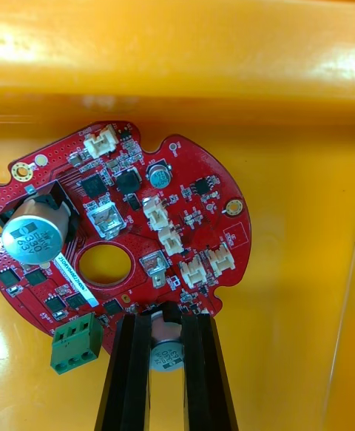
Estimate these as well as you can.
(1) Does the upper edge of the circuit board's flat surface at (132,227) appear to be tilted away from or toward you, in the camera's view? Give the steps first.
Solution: Normal (right, down, forward): [0.19, 0.37, -0.91]
Result: Toward.
